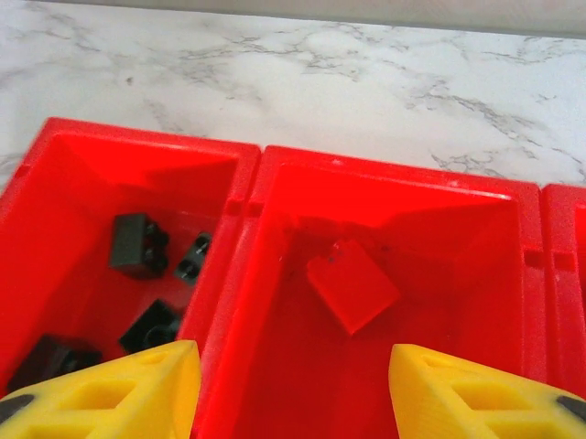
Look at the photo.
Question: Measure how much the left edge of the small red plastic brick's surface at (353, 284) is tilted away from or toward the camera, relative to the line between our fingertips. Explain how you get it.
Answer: Normal (right, down, forward): x=-0.14, y=-0.38, z=-0.92
Line between the fingertips: x=1.00, y=0.00, z=-0.01
Result: Away from the camera by 7 deg.

